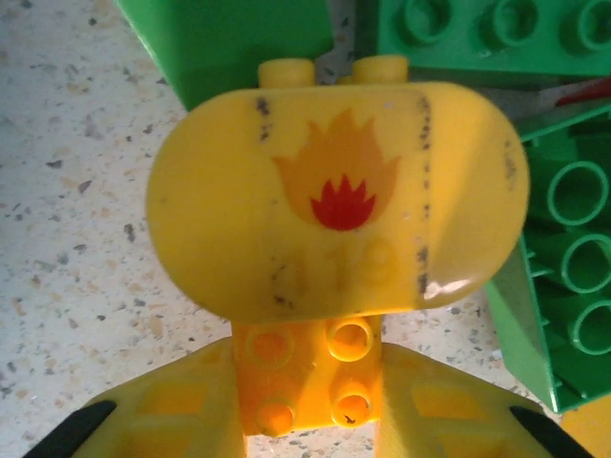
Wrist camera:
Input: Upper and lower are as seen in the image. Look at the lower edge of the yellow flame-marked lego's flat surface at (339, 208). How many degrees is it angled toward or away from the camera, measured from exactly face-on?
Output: 9 degrees away.
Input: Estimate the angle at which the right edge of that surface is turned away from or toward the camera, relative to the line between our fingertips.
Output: 7 degrees away.
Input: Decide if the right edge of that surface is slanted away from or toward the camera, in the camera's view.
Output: Away.
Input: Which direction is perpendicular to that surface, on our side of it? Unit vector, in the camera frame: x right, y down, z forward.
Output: x=0.11, y=0.21, z=-0.97
